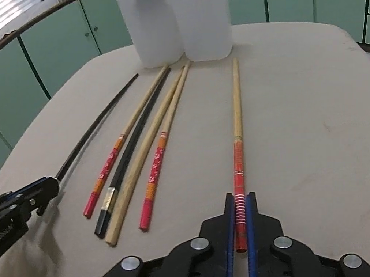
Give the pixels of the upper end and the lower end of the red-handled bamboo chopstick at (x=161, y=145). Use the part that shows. (x=188, y=61) and (x=143, y=230)
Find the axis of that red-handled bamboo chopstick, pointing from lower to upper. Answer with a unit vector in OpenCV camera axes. [0.13, -0.70, 0.70]
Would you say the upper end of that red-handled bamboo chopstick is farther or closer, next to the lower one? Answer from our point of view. Farther.
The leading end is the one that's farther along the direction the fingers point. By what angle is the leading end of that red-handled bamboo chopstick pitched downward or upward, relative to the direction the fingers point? Upward by 31 deg.
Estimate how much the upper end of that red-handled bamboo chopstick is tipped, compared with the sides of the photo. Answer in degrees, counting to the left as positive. -15
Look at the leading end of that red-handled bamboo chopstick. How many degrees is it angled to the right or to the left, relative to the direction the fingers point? To the left by 3 deg.
